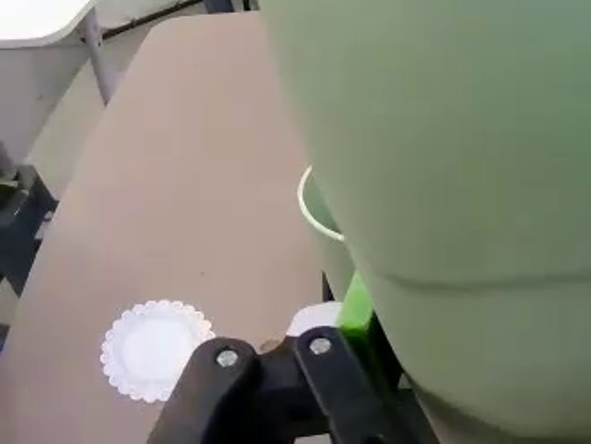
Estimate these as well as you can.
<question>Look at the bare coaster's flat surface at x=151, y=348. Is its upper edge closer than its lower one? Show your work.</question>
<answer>Normal (right, down, forward): x=-0.18, y=-0.72, z=-0.67
Result: no</answer>
